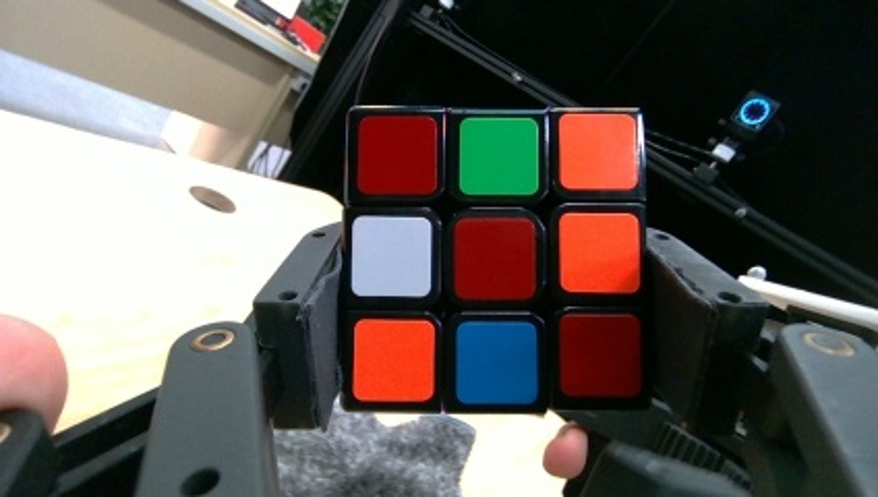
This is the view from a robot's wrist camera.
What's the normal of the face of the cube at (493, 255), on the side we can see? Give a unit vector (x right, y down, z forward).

(-0.02, -0.09, -1.00)

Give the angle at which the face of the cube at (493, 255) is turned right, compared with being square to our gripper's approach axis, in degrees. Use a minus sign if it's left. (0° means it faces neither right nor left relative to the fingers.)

-2

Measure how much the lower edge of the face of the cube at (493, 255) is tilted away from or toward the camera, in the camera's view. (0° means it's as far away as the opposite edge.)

Toward by 4 deg

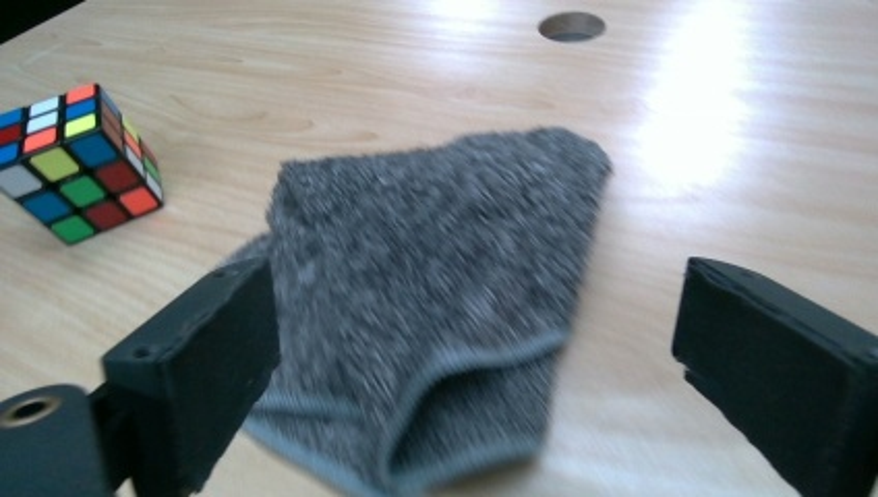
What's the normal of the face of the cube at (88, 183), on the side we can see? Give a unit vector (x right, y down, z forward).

(0.49, 0.63, -0.61)

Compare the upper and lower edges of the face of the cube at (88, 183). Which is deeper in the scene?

Lower

